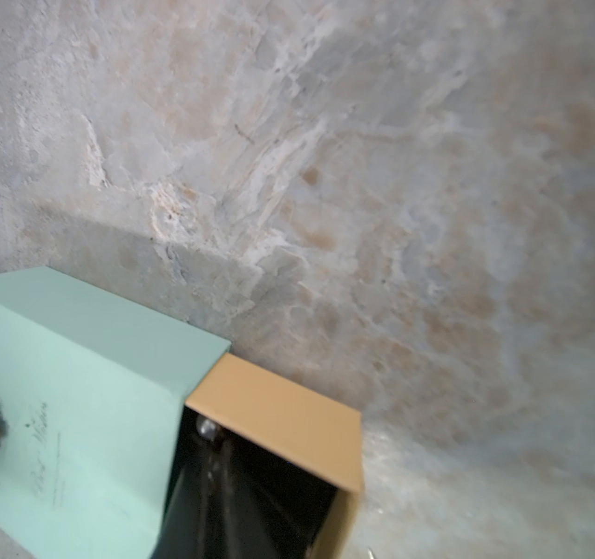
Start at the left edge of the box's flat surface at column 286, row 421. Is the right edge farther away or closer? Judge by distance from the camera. farther away
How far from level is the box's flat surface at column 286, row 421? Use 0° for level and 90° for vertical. 89 deg
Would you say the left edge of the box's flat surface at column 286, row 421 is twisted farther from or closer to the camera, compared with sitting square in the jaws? closer to the camera
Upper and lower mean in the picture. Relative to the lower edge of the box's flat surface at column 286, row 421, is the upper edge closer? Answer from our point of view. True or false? false
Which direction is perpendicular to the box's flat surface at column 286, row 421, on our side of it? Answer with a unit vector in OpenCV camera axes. [0.28, -0.94, -0.21]
